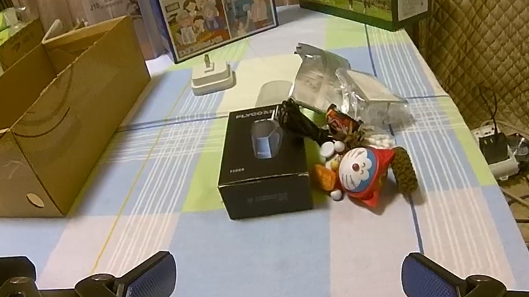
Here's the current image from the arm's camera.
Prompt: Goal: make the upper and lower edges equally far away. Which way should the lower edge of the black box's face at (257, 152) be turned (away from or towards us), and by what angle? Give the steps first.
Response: Normal (right, down, forward): x=-0.20, y=-0.79, z=-0.59
Result: turn it 53° away from us

